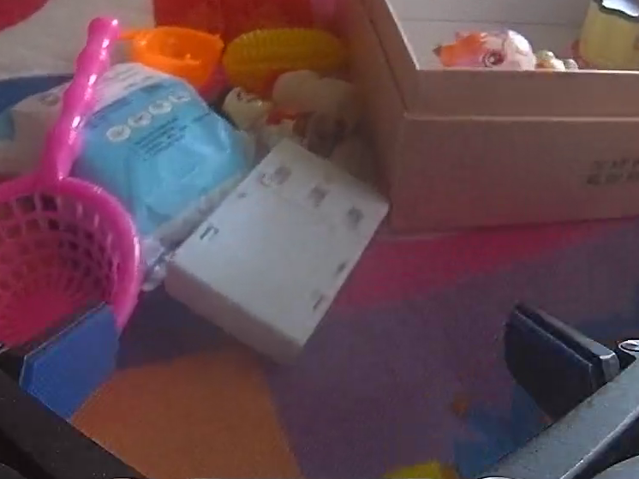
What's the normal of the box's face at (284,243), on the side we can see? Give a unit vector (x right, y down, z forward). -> (0.35, -0.60, -0.72)
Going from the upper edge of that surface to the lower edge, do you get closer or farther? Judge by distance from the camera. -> closer
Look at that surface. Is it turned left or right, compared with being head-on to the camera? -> right
